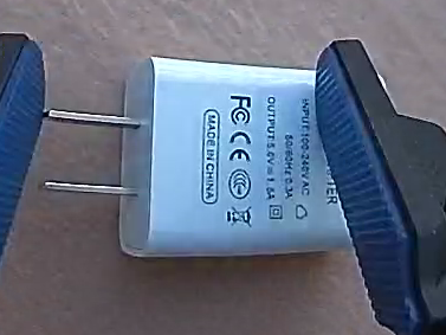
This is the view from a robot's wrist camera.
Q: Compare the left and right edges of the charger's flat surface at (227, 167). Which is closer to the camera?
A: the left edge
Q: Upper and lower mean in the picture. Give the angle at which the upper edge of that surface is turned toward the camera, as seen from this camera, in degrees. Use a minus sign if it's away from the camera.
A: 6
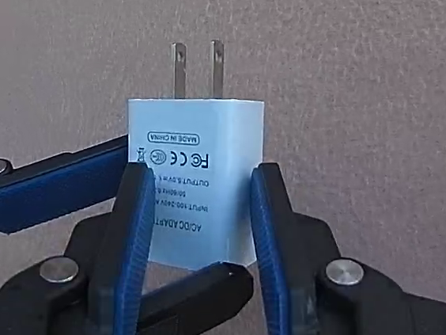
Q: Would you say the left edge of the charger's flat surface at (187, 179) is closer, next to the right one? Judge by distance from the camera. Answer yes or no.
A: no
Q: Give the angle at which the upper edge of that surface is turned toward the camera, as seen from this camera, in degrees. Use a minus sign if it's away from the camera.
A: 6
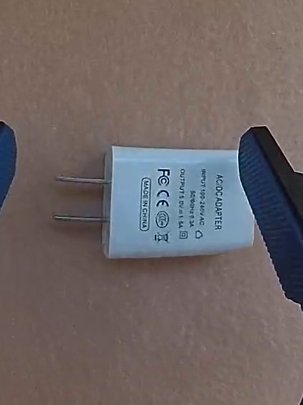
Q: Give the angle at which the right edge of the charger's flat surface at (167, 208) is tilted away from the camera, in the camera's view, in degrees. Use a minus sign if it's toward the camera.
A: 15
